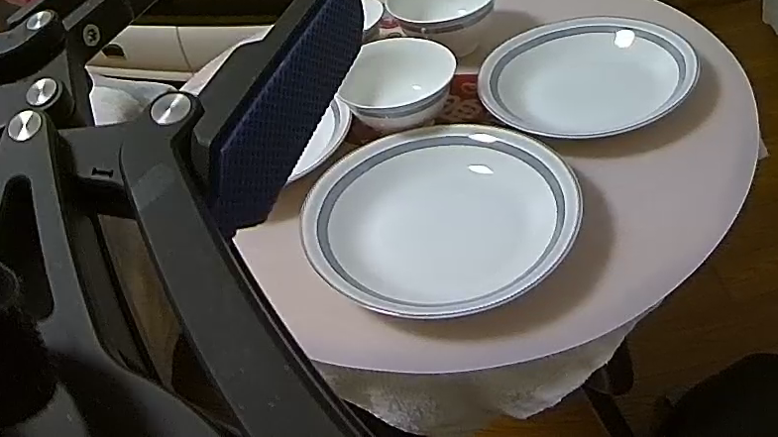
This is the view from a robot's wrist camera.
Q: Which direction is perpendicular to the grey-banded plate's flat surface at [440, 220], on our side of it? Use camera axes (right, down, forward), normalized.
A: [-0.24, -0.67, -0.71]
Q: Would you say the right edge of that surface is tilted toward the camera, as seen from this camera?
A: Yes
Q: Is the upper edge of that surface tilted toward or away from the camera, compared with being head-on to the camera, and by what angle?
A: Away from the camera by 42 degrees
